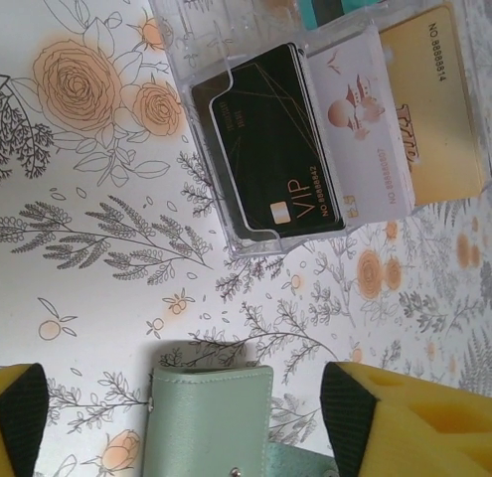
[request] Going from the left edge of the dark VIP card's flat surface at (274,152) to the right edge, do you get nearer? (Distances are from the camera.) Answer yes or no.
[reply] Yes
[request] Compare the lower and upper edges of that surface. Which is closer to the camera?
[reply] The upper edge
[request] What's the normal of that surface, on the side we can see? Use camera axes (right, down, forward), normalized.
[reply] (-0.32, 0.33, -0.89)
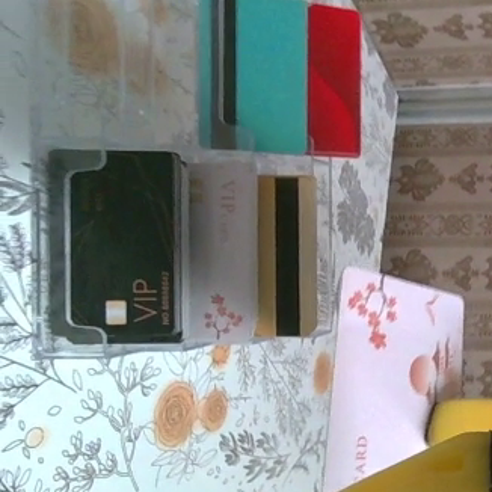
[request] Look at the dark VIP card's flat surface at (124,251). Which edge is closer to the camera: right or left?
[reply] The right edge
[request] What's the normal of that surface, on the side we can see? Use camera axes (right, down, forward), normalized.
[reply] (-0.24, 0.01, -0.97)
